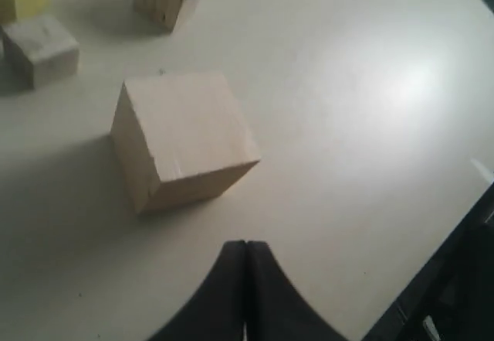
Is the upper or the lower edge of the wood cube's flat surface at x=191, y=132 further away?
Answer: upper
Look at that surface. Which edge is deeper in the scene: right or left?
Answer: right
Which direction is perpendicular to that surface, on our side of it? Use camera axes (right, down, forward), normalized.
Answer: [0.40, -0.43, -0.81]
